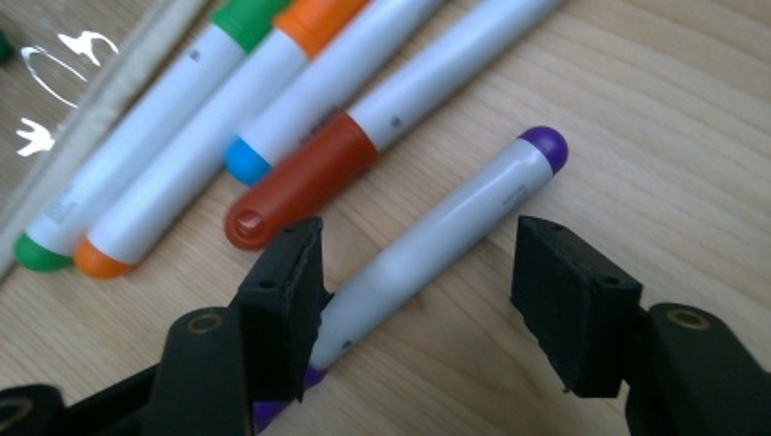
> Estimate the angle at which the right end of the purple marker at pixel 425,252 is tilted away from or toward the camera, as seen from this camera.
3 degrees away from the camera
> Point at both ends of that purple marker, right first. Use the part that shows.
560,135 and 291,367
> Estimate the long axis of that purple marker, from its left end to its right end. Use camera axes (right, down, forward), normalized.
[0.76, -0.65, 0.02]
